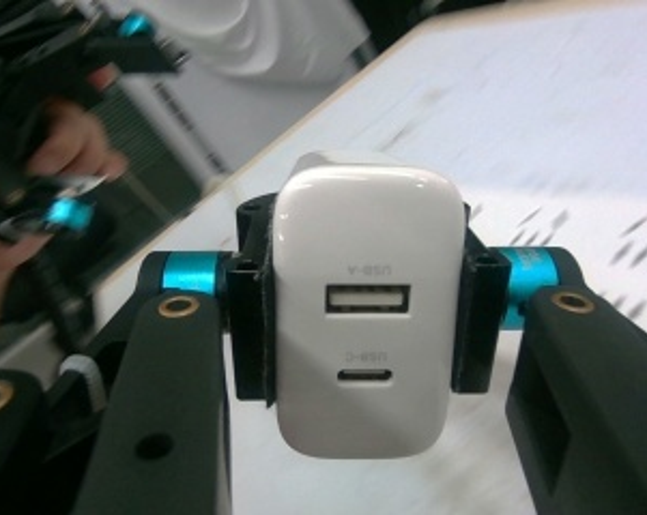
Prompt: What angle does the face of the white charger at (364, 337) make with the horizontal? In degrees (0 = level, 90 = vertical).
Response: 71°

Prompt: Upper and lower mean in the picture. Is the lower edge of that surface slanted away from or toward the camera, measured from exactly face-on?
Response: Away from the camera

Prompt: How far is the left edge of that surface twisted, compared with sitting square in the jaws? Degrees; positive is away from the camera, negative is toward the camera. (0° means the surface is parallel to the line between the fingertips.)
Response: 2

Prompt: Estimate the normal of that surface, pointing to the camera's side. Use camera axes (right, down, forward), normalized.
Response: (0.00, 0.25, -0.97)

